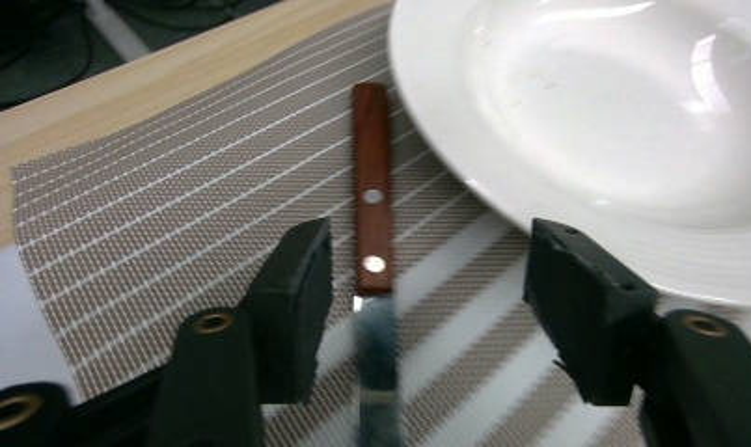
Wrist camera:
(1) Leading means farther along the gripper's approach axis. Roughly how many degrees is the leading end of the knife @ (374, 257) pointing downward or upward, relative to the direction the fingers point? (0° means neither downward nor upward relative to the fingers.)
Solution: 47° up.
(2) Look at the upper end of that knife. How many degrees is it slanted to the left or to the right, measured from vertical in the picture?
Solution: 1° left.
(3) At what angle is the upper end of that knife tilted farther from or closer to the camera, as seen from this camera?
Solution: 23° farther.
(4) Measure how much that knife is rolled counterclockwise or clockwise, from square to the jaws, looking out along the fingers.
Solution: 4° CCW.
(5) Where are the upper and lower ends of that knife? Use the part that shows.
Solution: (371, 82) and (378, 445)
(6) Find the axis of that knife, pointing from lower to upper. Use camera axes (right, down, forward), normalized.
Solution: (-0.02, -0.91, 0.41)
